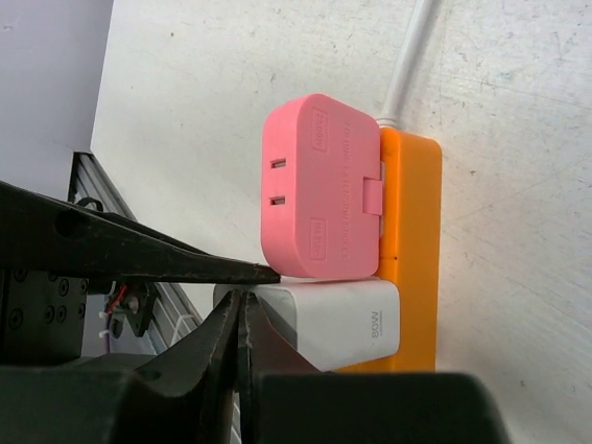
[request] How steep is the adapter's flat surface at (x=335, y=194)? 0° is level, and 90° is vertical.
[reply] 89°
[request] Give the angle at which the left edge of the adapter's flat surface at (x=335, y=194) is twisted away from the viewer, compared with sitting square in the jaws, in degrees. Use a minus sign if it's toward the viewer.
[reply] -38
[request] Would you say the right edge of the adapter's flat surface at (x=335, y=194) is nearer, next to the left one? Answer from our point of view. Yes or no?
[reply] no
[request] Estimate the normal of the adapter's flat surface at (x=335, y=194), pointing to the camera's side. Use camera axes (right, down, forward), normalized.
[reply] (0.68, -0.07, -0.73)
